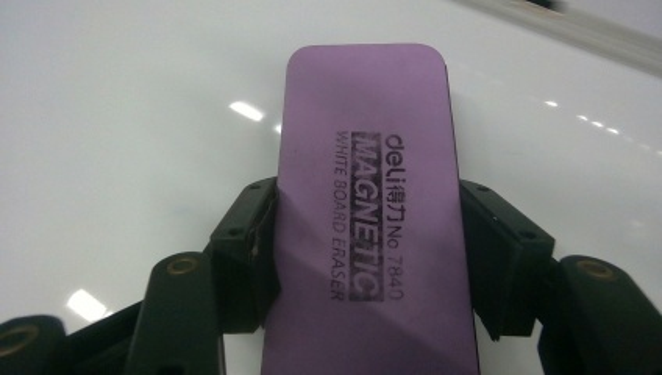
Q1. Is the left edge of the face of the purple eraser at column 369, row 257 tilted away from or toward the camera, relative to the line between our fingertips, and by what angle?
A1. 5 degrees away from the camera

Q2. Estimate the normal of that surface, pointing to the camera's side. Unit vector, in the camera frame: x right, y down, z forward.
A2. [-0.08, -0.27, -0.96]

